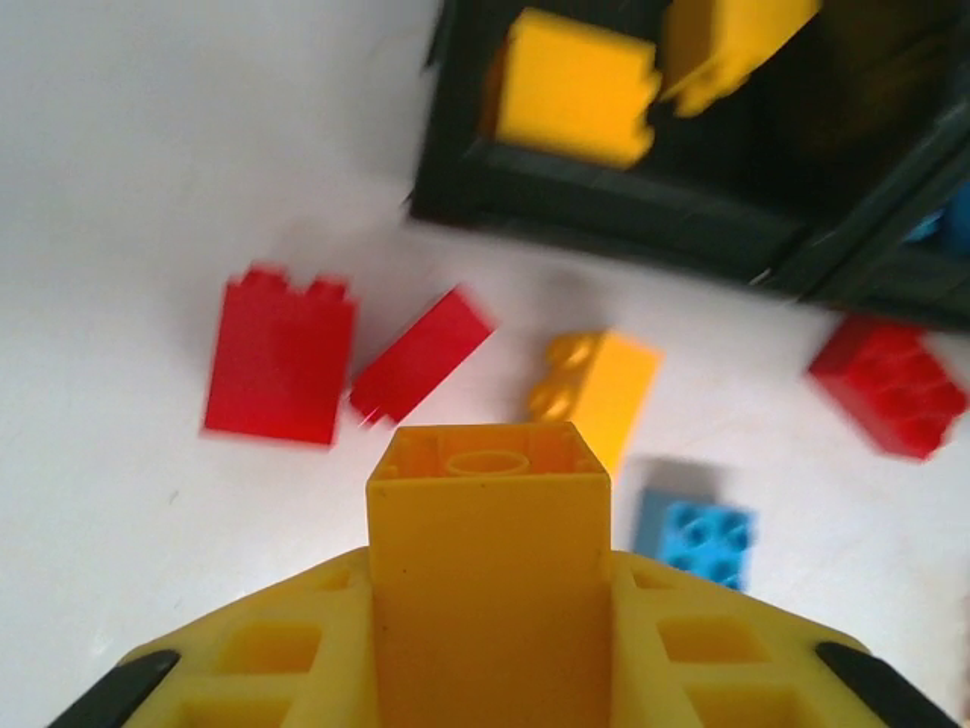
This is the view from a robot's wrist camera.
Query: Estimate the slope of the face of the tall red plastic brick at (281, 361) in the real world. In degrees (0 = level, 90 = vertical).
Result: 1°
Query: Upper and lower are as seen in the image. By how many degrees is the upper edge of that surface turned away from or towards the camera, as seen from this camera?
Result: 1° towards
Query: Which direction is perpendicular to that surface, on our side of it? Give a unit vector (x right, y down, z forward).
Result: [0.24, 0.02, -0.97]
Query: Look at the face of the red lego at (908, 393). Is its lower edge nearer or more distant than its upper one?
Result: More distant
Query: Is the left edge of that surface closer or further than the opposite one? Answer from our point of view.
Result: Closer
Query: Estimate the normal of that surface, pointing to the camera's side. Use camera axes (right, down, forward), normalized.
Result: [0.20, 0.07, -0.98]
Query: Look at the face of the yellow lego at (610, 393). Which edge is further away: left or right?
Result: Right
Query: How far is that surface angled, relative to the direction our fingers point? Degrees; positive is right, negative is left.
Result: 15
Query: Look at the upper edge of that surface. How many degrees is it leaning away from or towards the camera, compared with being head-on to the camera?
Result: 5° towards
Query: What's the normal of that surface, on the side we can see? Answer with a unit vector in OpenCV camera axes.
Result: [0.22, 0.03, -0.97]
